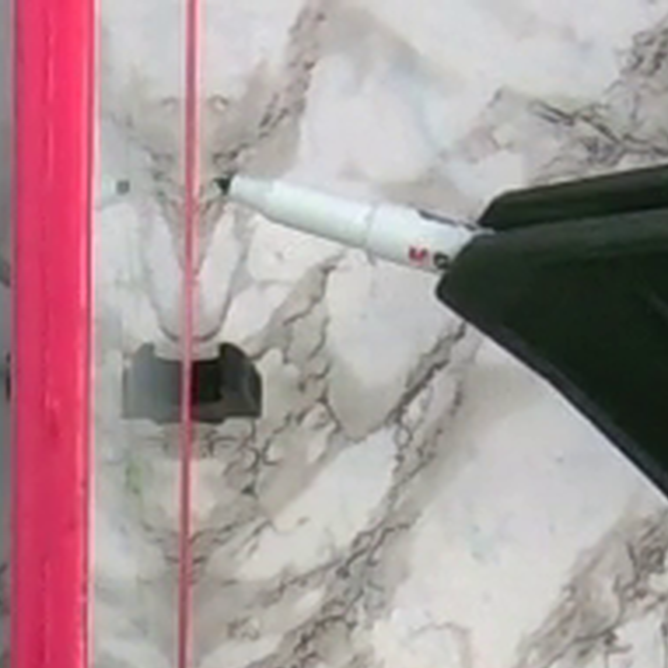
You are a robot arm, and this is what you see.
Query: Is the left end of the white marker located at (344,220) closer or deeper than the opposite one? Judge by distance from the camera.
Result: Deeper
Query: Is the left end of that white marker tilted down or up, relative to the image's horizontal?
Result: Up
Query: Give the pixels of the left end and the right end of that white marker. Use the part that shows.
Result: (221,185) and (467,255)
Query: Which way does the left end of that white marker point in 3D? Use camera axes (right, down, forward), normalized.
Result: x=-0.90, y=-0.29, z=0.32
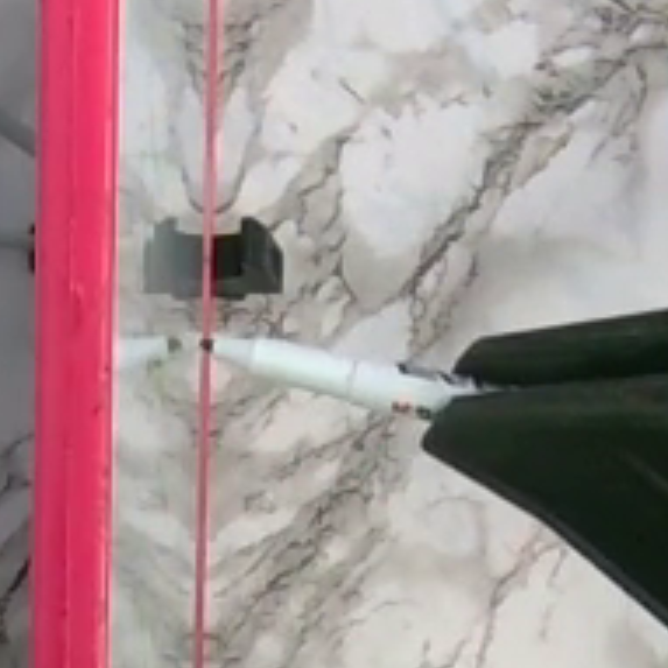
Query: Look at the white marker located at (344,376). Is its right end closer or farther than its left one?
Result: Closer
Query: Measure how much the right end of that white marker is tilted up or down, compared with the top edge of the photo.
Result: 12° down
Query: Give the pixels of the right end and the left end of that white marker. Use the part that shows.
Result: (483,406) and (208,346)
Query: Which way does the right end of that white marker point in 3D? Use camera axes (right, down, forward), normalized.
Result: x=0.95, y=0.21, z=-0.22
